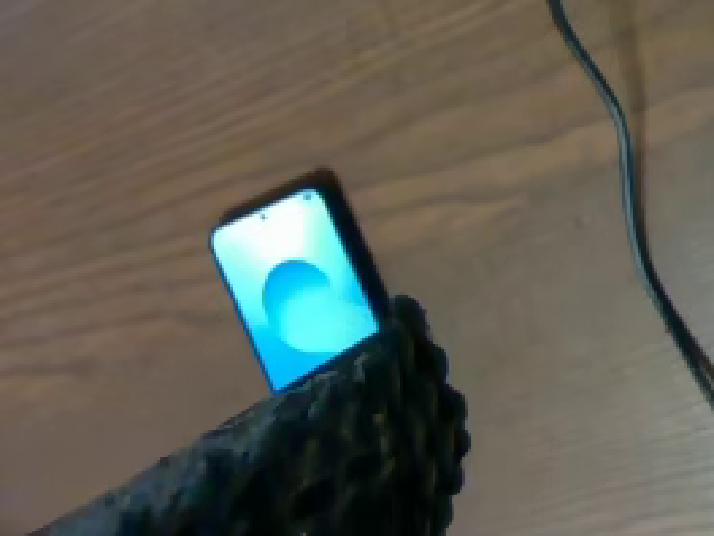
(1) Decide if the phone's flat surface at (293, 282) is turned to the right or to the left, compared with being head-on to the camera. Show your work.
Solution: Normal (right, down, forward): (-0.65, 0.31, -0.70)
Result: left
